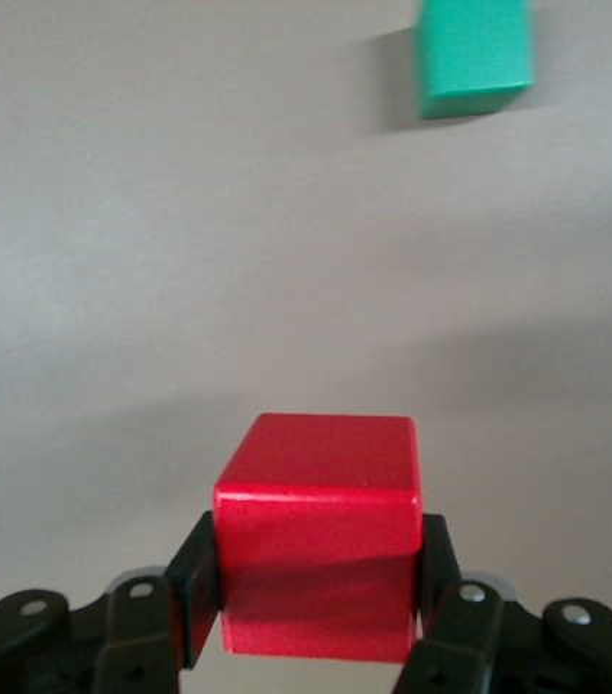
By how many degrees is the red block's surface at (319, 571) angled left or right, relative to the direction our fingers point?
4 degrees left
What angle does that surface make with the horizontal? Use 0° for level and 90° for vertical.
6 degrees
